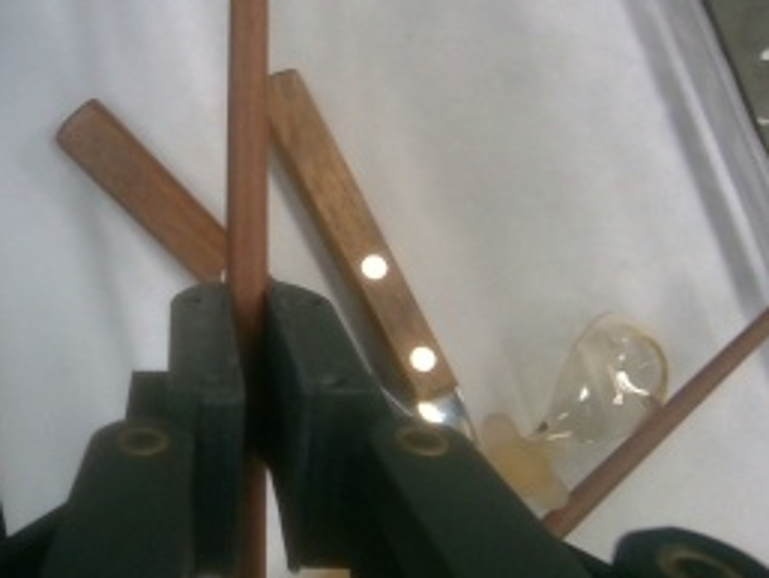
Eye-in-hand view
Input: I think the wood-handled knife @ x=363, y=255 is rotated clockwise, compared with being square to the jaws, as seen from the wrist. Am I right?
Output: No.
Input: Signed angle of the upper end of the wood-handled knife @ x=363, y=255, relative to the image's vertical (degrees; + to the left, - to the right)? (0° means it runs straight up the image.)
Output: 28
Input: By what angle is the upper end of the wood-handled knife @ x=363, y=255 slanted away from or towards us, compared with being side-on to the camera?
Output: 5 degrees away from us.
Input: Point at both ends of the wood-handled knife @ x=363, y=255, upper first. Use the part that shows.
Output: x=269, y=79 and x=462, y=439
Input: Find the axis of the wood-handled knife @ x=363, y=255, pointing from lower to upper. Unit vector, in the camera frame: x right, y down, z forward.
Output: [-0.46, -0.89, 0.02]
